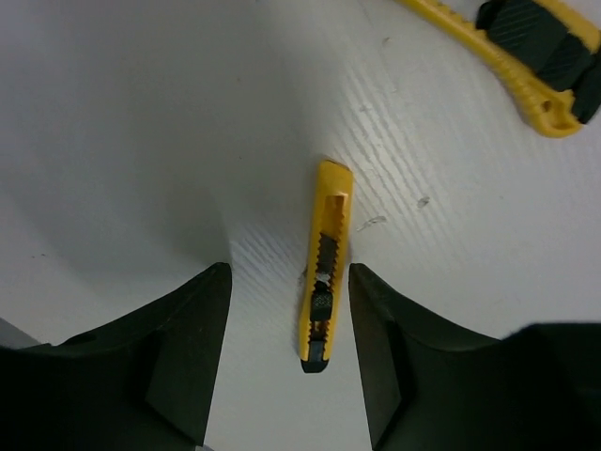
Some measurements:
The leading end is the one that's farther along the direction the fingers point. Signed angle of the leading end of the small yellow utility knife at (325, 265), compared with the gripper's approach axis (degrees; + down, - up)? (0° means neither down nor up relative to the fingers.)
-66
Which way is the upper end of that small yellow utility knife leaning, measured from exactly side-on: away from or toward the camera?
toward
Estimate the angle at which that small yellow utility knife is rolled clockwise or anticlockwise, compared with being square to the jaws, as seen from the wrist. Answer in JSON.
{"direction": "clockwise", "degrees": 6}
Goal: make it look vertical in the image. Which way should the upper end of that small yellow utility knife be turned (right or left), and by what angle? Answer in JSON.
{"turn": "left", "degrees": 7}
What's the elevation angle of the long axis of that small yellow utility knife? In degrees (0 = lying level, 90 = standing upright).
3°
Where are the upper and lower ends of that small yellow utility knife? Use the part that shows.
(339, 161) and (311, 373)
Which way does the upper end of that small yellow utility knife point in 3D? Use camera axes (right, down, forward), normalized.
(0.08, -0.90, -0.43)
